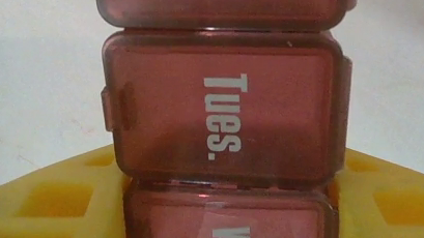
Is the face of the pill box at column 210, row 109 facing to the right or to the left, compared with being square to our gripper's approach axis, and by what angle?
8 deg left
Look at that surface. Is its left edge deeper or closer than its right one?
Deeper
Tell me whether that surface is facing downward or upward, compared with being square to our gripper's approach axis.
Up
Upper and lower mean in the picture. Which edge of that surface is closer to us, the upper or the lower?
Upper
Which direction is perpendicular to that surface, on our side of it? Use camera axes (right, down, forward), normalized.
[-0.18, 0.43, -0.88]
